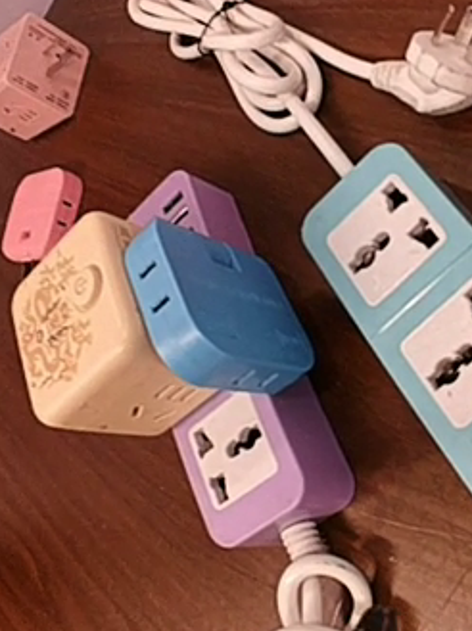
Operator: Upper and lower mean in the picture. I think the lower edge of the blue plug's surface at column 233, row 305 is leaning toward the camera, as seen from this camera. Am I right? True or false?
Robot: true
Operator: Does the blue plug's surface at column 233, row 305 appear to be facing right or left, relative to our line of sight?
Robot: right
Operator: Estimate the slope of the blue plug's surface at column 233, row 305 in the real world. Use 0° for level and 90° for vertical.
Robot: 89 degrees
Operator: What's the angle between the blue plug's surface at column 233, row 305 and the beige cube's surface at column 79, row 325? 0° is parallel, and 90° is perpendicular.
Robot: 88 degrees
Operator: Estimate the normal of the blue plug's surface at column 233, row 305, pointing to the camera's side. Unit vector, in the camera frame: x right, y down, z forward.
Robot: [0.69, -0.57, -0.45]
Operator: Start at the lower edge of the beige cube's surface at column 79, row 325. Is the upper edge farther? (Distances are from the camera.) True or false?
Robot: true
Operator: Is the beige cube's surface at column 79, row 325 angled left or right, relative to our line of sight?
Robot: left
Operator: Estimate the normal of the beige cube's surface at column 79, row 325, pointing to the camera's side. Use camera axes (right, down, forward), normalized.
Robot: [-0.61, -0.18, -0.77]
